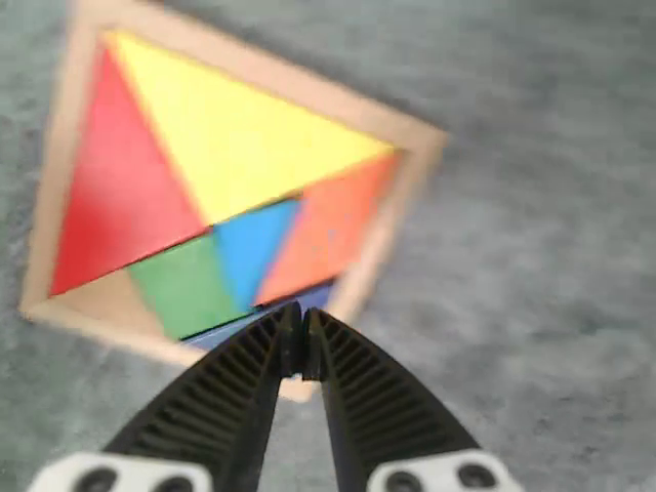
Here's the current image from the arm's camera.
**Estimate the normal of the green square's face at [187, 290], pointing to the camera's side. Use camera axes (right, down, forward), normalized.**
[-0.08, 0.41, -0.91]

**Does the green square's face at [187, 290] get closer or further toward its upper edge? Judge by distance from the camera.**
Closer.

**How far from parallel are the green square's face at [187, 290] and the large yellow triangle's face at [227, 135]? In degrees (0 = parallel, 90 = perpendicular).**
2°.

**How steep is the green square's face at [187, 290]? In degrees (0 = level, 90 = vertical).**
3°.

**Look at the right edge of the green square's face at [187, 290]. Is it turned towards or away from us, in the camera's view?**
Towards.

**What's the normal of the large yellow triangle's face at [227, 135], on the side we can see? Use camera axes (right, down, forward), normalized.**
[-0.05, 0.39, -0.92]

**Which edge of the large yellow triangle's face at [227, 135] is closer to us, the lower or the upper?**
Upper.

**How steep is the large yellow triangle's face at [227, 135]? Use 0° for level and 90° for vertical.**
1°.

